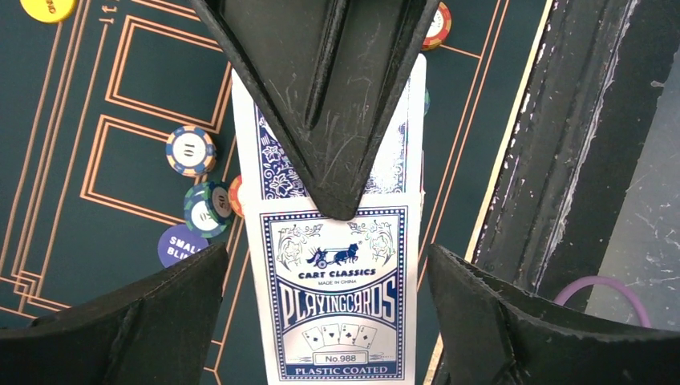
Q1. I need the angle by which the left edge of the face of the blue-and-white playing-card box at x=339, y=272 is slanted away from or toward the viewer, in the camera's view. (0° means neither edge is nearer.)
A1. 1° toward

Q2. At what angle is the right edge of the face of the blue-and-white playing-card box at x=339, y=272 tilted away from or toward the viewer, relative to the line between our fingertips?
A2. 1° away

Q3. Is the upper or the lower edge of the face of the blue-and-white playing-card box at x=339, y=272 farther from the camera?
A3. lower

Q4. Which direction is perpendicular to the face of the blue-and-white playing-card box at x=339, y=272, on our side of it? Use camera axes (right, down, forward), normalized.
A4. [0.01, 0.26, -0.97]

